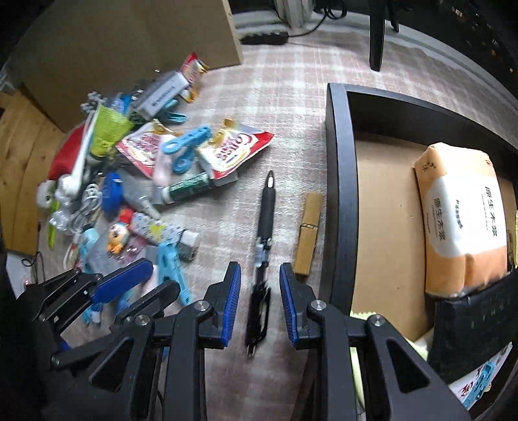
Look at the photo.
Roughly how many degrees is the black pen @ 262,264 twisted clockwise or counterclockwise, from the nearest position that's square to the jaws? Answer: 5° CW.
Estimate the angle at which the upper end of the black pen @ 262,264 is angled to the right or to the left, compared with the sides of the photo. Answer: 5° right.
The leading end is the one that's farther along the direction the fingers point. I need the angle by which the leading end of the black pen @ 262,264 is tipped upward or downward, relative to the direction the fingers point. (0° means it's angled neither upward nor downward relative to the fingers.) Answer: 66° up.
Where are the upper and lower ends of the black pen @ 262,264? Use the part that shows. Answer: 269,170 and 254,357
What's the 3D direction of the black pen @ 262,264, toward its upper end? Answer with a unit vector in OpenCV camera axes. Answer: [0.08, -0.98, 0.18]
